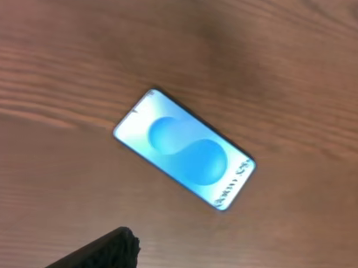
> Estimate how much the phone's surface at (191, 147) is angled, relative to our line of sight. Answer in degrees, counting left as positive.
-3
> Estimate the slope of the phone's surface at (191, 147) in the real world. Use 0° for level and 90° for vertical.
2 degrees
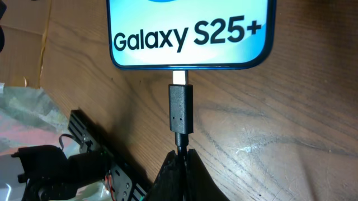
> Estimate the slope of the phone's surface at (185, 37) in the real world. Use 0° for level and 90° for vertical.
19 degrees
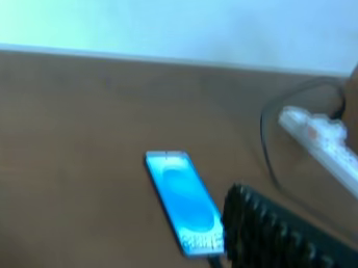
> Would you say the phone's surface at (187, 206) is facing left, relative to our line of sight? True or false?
false
